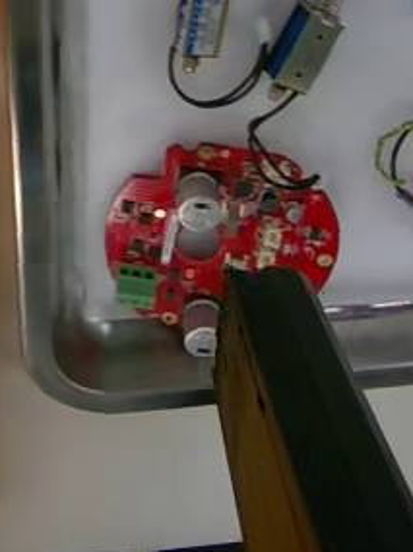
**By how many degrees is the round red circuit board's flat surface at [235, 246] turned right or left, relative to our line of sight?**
Right by 8°.

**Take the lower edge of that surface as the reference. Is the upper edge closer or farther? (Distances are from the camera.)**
Closer.

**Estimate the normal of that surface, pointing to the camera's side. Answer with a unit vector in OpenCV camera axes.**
[0.08, 0.67, -0.74]

